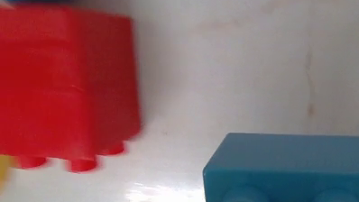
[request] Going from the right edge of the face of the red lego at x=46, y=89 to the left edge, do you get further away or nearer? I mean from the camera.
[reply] further away
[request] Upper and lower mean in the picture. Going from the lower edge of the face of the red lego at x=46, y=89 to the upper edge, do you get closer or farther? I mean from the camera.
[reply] closer
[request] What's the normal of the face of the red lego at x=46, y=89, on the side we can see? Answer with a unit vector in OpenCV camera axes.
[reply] [-0.33, 0.15, -0.93]
